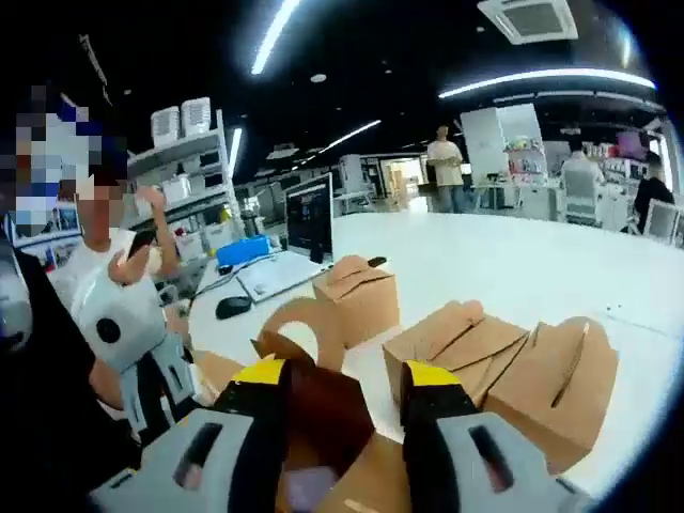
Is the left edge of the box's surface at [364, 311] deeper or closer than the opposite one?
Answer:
closer
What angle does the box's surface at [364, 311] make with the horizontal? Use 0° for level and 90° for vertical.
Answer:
89 degrees
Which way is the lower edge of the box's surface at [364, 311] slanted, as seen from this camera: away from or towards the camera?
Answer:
away
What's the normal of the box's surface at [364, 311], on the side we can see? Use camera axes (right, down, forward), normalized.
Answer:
[0.45, 0.16, -0.88]
